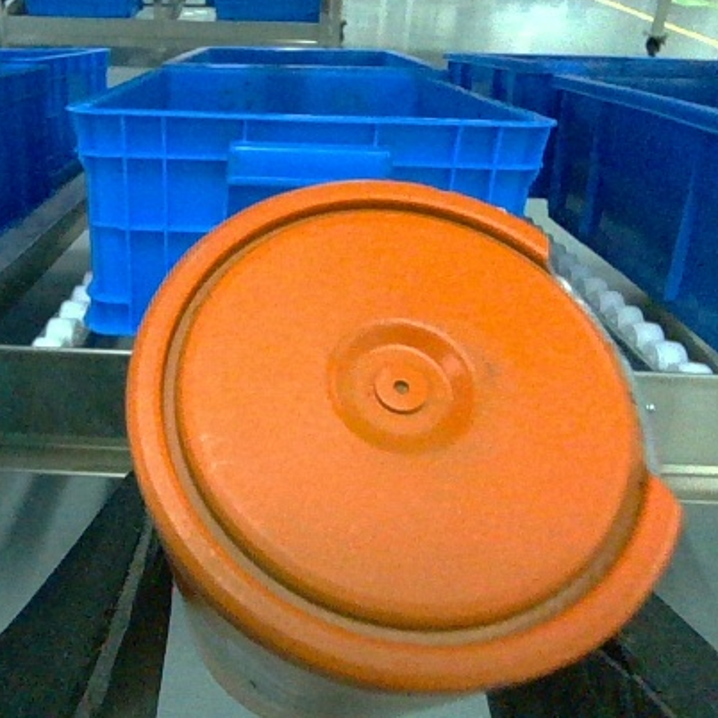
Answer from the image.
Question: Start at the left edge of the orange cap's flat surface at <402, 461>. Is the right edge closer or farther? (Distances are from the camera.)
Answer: farther

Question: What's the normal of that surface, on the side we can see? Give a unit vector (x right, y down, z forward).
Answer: [0.18, -0.16, -0.97]

